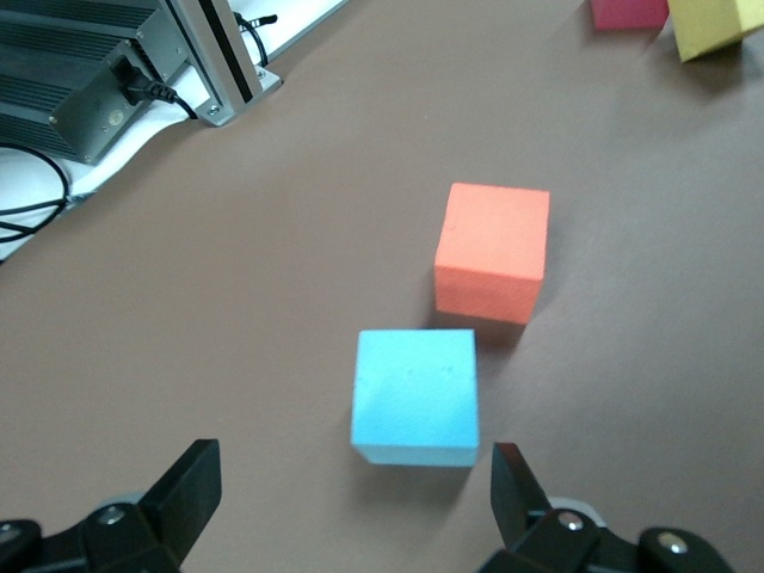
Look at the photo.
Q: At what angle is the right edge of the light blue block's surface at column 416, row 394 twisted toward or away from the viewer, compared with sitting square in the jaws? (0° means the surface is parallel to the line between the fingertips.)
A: toward by 7 degrees
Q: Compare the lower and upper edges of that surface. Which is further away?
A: upper
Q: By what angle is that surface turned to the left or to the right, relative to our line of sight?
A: left by 5 degrees
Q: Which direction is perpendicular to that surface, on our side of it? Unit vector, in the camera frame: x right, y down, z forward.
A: (-0.14, -0.49, -0.86)
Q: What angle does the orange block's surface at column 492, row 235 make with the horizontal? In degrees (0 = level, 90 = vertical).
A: 0 degrees
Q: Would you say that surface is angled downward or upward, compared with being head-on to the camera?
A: up
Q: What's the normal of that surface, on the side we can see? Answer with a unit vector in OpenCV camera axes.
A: (-0.14, -0.49, -0.86)
